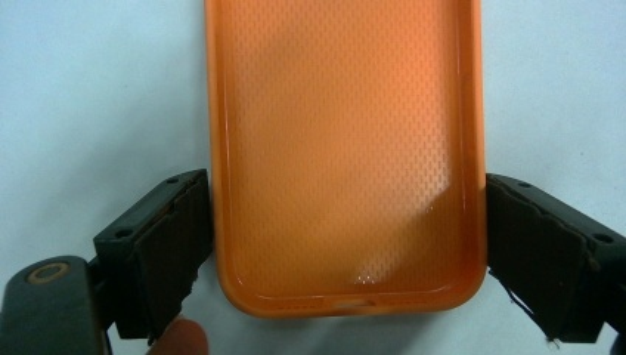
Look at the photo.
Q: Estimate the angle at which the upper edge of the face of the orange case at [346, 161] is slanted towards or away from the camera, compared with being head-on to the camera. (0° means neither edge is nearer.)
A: 3 degrees away
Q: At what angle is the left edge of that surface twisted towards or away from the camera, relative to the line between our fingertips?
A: 1 degree away
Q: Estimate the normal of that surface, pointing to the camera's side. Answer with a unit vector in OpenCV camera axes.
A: (-0.02, 0.00, -1.00)
